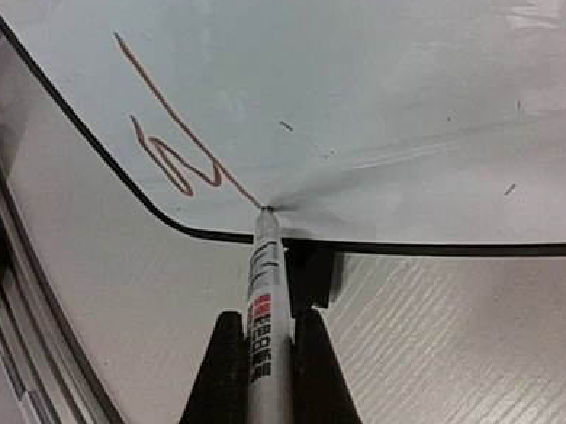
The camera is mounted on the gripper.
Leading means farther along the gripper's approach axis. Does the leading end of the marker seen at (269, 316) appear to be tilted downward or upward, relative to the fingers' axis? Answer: downward
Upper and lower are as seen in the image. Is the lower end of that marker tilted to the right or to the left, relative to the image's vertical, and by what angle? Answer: to the right by 2°
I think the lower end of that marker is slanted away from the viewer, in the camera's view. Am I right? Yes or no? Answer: no
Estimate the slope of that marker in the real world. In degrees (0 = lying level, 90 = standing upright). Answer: 44°
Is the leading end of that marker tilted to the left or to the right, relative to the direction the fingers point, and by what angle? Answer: to the left by 2°
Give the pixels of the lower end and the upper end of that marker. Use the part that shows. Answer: (273, 423) and (264, 208)
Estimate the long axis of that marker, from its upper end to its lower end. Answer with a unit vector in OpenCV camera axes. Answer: (0.05, 0.33, -0.94)
